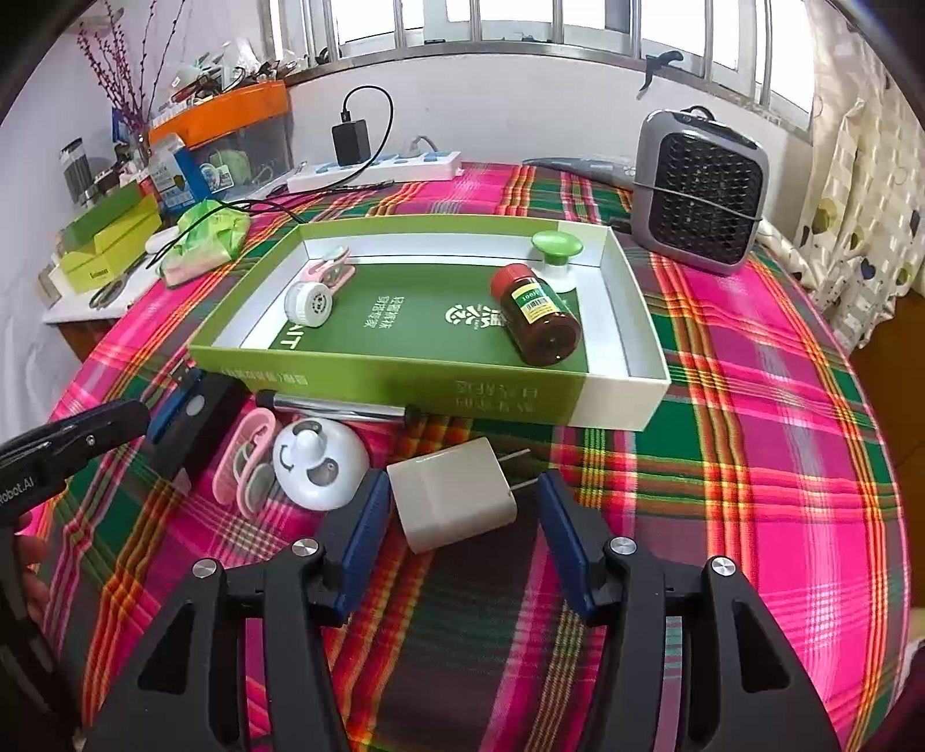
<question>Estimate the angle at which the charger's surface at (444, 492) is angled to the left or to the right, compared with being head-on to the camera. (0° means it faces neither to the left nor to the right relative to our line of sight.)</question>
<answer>2° to the left</answer>
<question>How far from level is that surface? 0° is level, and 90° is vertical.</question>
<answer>4°</answer>
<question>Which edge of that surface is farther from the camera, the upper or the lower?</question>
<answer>the upper edge</answer>
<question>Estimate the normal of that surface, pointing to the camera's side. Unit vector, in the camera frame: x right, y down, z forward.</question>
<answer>x=0.01, y=-0.63, z=-0.78</answer>
